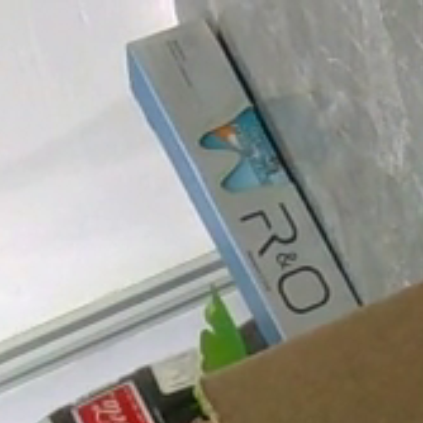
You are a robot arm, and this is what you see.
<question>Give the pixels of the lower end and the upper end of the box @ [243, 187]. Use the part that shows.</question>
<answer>[315, 330] and [162, 26]</answer>
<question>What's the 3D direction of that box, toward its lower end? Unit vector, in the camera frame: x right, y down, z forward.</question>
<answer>[0.41, 0.81, -0.43]</answer>
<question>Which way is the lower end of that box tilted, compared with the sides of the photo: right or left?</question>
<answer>right</answer>
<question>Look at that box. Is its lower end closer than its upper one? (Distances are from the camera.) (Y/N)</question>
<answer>Y</answer>
